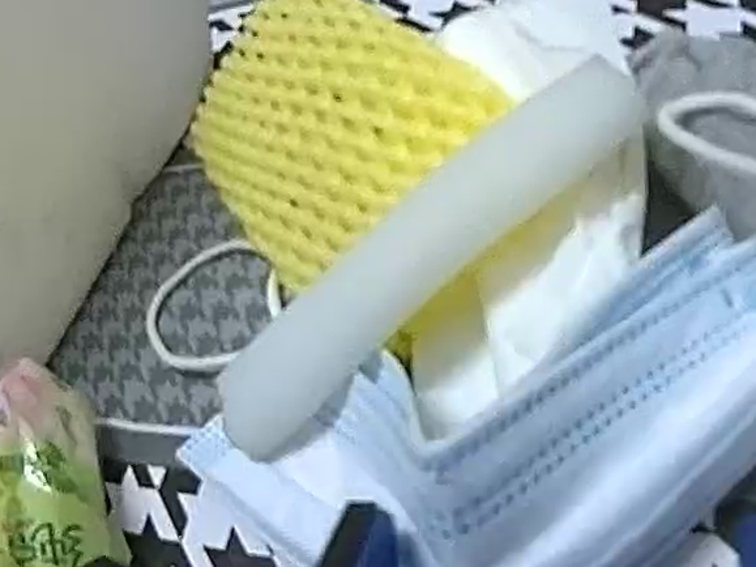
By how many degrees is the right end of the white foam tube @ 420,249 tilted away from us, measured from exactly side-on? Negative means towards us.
-2
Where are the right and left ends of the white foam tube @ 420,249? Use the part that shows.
627,76 and 221,431
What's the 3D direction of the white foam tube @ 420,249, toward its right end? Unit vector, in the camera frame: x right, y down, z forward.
x=0.75, y=-0.66, z=-0.10
